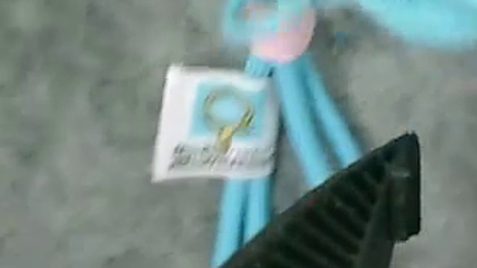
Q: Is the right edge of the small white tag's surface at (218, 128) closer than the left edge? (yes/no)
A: yes
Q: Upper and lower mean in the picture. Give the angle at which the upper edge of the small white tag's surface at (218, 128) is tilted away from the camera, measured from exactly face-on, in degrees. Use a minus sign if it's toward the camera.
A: -7
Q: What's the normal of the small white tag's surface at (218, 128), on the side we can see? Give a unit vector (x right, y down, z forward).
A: [-0.12, 0.14, -0.98]
